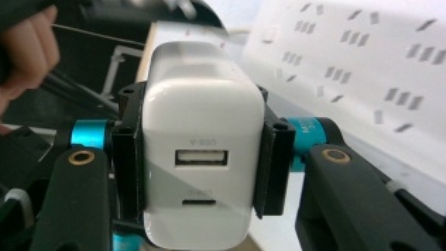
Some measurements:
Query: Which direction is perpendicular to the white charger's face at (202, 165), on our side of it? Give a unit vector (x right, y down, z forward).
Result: [0.19, 0.39, -0.90]
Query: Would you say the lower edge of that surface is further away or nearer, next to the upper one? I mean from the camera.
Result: Further away
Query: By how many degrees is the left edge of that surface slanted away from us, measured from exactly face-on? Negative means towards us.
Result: -9
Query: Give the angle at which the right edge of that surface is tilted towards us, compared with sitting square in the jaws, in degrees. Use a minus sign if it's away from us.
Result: 0
